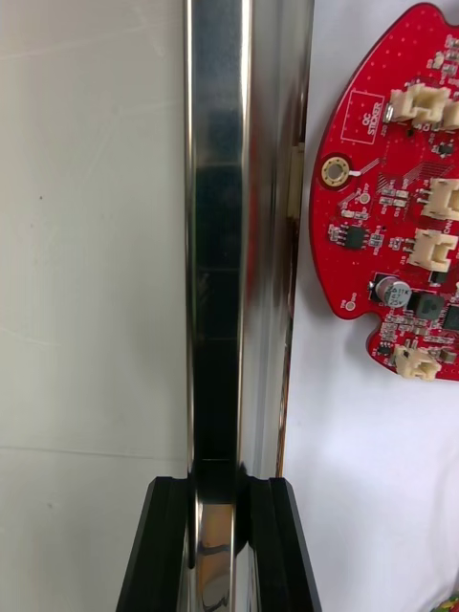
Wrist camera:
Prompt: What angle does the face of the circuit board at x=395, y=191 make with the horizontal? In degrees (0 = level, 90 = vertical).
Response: 7 degrees

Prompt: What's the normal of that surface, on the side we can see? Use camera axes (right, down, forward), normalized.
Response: x=-0.01, y=0.33, z=-0.95

